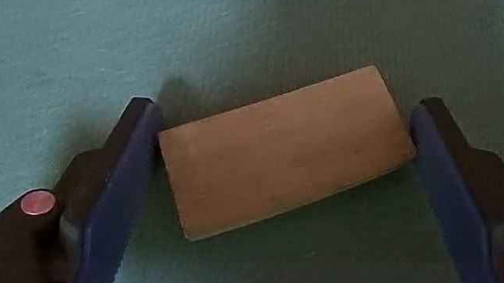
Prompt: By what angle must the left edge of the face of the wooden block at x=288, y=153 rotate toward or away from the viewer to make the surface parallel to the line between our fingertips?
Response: Turn it away from the viewer by 3 deg.

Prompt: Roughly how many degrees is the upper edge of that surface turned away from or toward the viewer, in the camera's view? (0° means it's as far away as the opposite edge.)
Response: Away by 16 deg.

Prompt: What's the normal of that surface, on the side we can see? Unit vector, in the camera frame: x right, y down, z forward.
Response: (0.00, -0.30, -0.95)

